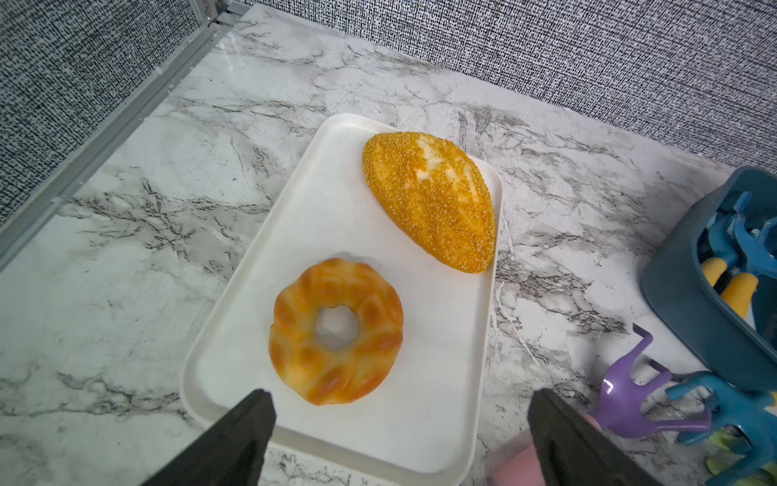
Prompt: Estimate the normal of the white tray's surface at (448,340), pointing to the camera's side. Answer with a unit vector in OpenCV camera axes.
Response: [0.14, -0.44, -0.89]

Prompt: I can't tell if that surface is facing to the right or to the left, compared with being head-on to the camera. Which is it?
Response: To the right.

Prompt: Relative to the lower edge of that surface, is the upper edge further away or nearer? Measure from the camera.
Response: Further away.

